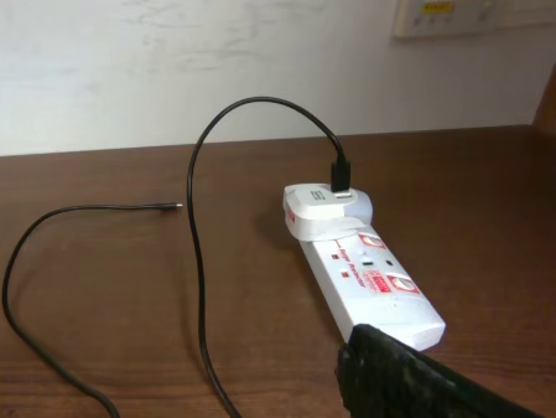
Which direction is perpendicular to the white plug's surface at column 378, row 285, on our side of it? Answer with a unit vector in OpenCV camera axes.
(0.08, -0.83, -0.55)
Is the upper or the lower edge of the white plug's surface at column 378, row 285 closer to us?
Lower
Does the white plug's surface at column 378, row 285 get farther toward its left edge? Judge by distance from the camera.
No
